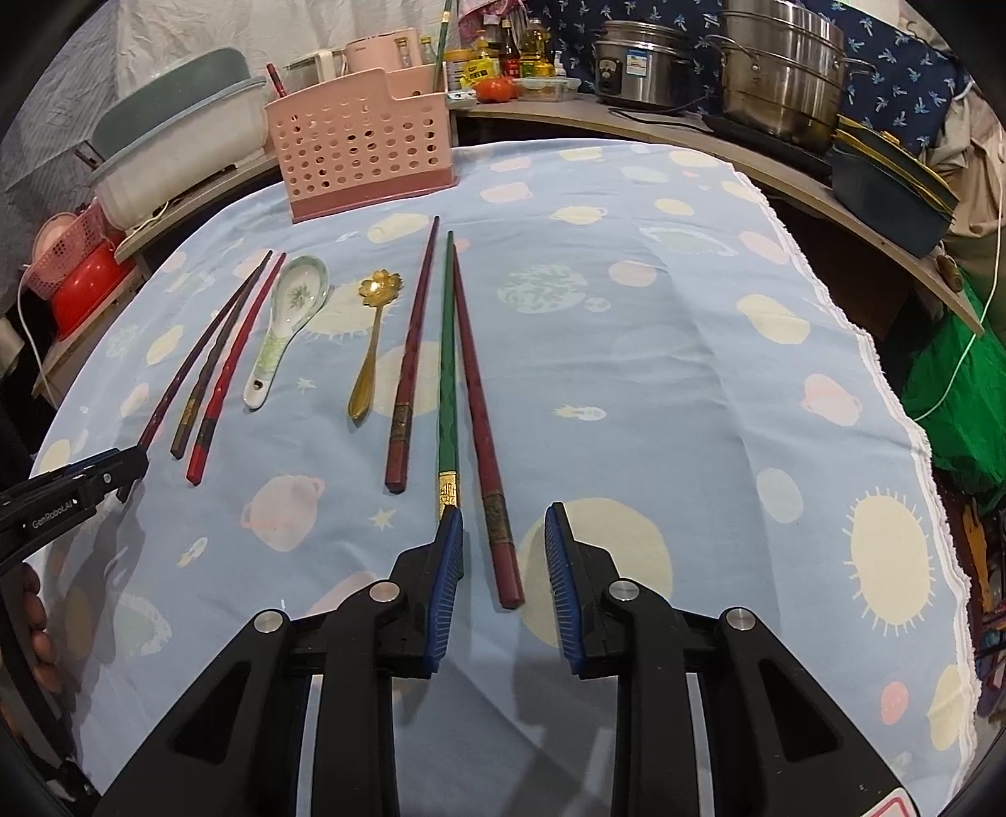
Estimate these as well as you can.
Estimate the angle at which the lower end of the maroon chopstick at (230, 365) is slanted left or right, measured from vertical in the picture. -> Left by 22°.
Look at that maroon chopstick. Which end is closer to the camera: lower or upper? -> The lower end.
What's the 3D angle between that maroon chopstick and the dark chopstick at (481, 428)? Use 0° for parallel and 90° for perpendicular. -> 2°.
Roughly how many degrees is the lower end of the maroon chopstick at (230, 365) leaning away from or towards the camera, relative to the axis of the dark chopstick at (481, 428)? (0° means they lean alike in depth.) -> 0°.
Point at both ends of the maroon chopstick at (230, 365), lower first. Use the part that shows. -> (192, 484) and (285, 253)
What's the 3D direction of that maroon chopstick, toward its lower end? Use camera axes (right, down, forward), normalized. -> (0.19, 0.74, -0.64)
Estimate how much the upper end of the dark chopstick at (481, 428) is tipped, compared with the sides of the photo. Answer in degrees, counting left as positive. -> 10
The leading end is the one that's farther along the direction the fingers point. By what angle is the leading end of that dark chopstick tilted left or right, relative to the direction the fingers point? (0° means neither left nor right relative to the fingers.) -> Left by 12°.
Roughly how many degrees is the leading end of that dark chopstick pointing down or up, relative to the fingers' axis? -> Up by 35°.
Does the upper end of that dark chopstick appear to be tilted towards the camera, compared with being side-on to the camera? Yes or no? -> No.
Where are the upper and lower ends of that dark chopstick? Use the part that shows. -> (452, 248) and (513, 608)
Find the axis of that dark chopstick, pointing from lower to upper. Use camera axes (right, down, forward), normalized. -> (-0.16, -0.73, 0.66)
